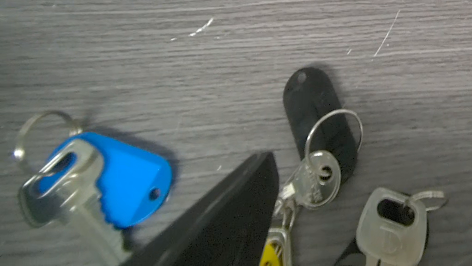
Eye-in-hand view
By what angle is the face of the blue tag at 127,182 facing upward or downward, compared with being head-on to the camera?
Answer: 7 deg upward
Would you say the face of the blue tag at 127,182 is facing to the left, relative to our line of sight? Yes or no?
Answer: yes
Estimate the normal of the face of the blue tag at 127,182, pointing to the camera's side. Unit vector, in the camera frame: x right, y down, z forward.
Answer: (-0.44, -0.15, -0.88)
